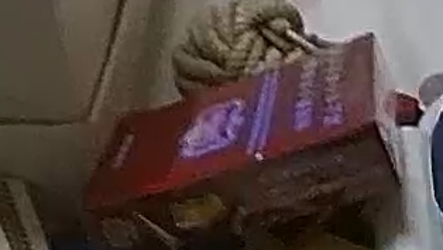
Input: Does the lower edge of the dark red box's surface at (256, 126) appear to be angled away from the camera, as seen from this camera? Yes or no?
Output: No.
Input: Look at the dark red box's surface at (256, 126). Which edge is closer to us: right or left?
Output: The right edge.
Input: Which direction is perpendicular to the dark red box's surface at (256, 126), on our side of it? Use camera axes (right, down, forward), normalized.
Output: (-0.39, -0.81, -0.44)
